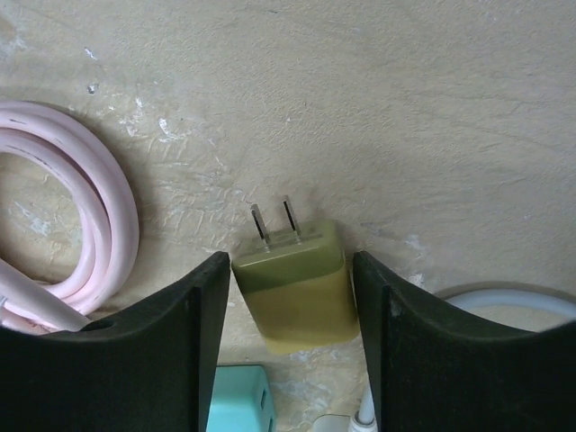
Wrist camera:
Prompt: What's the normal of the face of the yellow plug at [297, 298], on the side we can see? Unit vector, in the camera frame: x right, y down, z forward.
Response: [-0.07, 0.35, -0.93]

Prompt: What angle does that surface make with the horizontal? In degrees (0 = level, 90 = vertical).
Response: 5 degrees.

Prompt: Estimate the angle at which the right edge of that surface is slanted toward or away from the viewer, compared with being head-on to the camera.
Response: 3 degrees toward.

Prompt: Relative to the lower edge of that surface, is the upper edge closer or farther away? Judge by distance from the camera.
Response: Closer.

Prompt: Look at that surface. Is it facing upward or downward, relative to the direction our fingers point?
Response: Up.

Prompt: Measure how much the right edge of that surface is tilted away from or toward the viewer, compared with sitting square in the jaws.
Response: 3 degrees toward.

